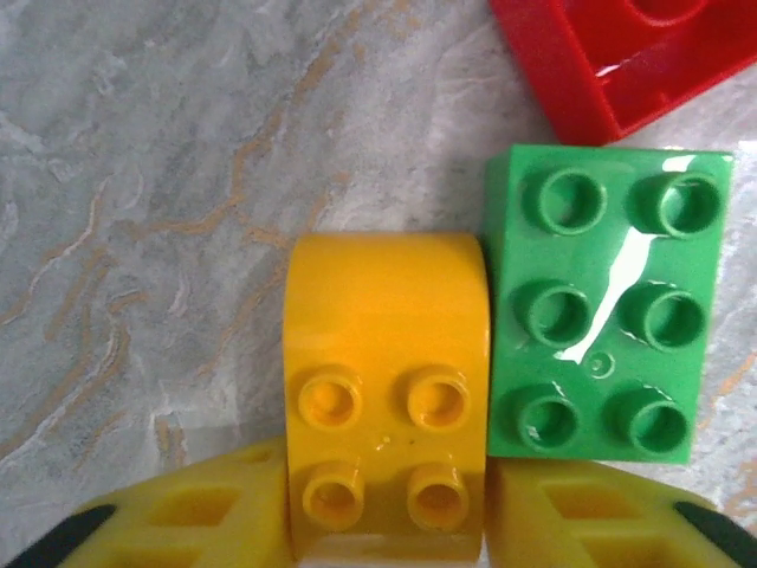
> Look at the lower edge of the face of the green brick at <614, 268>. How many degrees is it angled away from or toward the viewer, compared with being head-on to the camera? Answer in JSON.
{"direction": "away", "degrees": 7}
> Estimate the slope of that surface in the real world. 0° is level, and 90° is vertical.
2°
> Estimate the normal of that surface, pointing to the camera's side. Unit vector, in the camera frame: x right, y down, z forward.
[-0.07, 0.14, -0.99]
